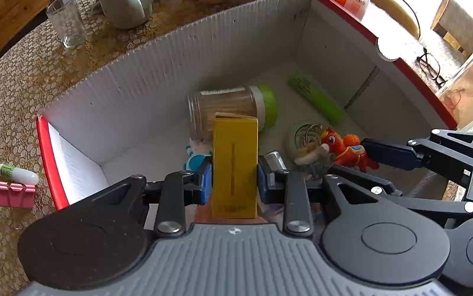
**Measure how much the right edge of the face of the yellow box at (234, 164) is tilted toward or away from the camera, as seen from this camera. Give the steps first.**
Normal (right, down, forward): (-0.02, -0.12, -0.99)
Result: Toward by 2°

